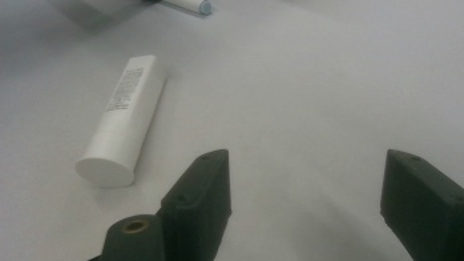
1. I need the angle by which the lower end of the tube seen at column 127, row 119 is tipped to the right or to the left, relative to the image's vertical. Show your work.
Ends: lower column 101, row 186; upper column 152, row 54
Result: 21 degrees left
